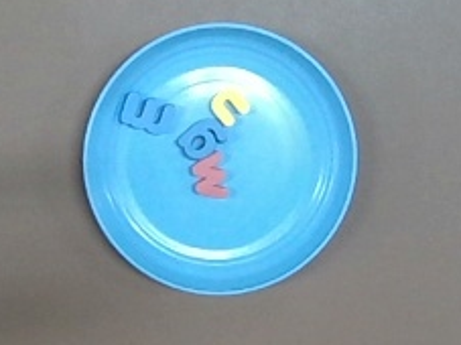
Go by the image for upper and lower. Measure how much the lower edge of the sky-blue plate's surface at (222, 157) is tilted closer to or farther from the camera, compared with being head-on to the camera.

farther by 7°

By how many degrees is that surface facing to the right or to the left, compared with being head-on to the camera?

right by 4°

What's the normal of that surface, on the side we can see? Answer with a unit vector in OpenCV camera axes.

(0.08, 0.13, -0.99)

